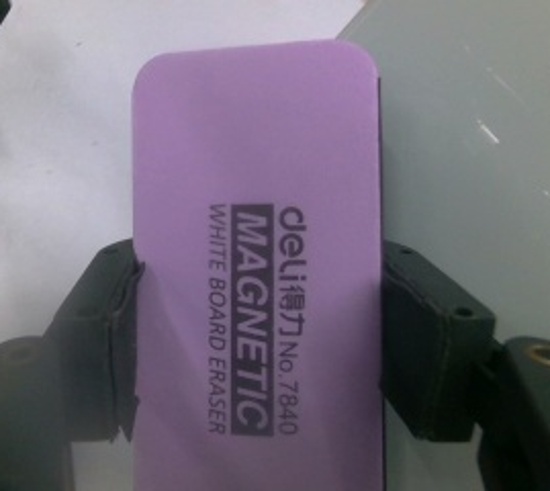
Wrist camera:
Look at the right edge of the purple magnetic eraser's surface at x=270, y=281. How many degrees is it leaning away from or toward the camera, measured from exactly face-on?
1 degree toward.
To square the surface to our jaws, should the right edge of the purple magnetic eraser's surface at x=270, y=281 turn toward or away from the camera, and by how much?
Turn it 9 degrees away from the camera.
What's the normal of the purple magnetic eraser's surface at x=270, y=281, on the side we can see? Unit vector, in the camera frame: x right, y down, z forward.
[-0.01, -0.02, -1.00]
